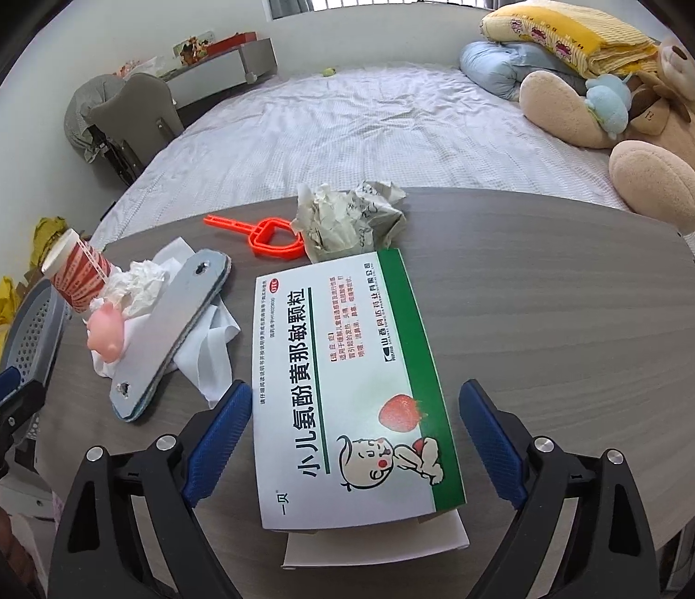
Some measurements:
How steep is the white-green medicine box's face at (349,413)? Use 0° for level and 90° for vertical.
5 degrees
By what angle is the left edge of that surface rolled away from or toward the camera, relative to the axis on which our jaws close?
Away from the camera by 10 degrees
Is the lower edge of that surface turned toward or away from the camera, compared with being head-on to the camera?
Toward the camera
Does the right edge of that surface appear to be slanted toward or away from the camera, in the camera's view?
Toward the camera
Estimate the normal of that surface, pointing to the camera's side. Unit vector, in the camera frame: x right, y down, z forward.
(-0.19, -0.60, -0.78)
